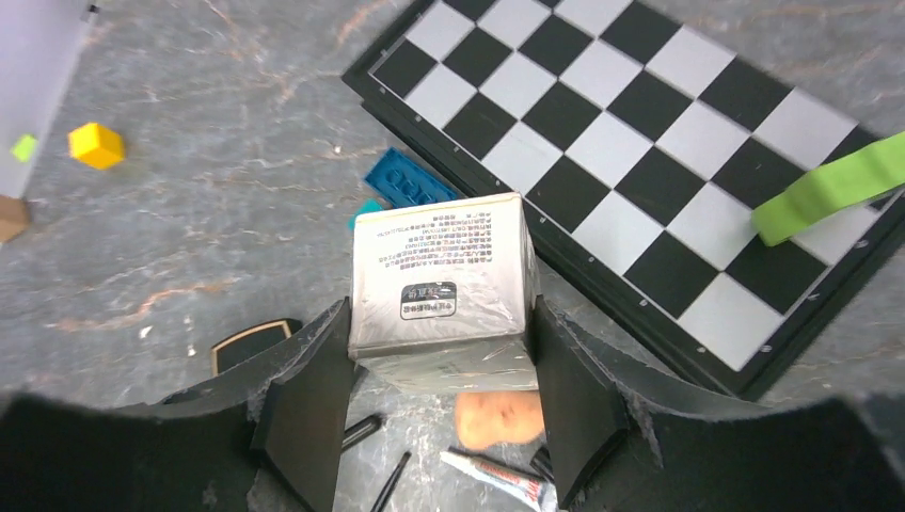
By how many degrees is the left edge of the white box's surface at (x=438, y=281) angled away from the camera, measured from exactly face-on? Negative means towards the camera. 13
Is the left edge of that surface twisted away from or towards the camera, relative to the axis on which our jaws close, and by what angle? 11° away
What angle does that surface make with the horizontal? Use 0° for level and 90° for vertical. 10°
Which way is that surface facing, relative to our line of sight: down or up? Up
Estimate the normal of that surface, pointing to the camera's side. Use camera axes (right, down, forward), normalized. (-0.18, -0.39, -0.90)
